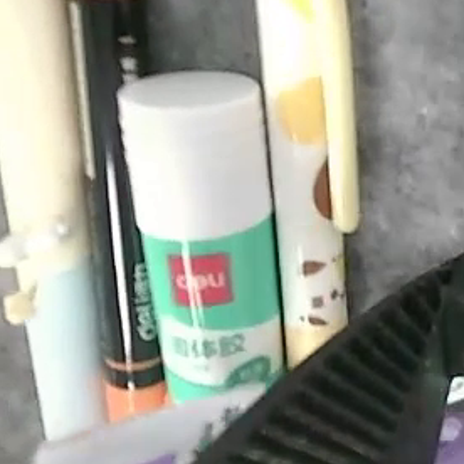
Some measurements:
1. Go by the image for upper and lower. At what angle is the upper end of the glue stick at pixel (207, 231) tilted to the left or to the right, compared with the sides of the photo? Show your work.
Ends: upper (189, 71); lower (224, 393)
Result: 6 degrees left
